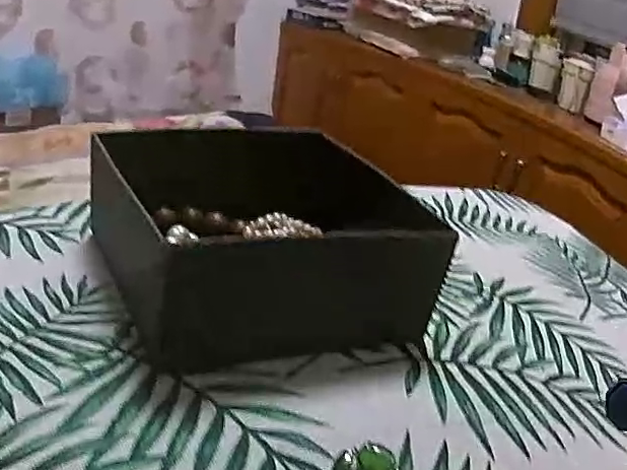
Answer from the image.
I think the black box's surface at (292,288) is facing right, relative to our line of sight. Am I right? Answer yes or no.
Yes.
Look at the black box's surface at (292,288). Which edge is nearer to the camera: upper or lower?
The upper edge.
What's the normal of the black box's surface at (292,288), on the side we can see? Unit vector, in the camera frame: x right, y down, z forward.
x=0.45, y=0.48, z=-0.75
